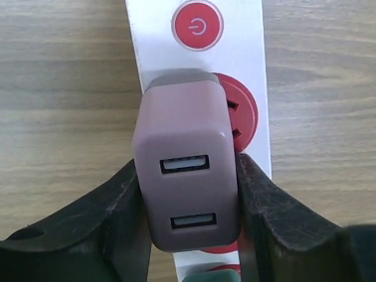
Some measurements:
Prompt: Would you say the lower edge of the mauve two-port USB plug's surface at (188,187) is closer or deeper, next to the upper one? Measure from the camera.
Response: deeper

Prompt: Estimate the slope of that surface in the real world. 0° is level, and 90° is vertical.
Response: 10 degrees

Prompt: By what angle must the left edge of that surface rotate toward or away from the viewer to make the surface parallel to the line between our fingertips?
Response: turn it away from the viewer by 4 degrees

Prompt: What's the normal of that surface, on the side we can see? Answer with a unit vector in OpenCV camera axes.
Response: x=0.01, y=0.47, z=-0.88

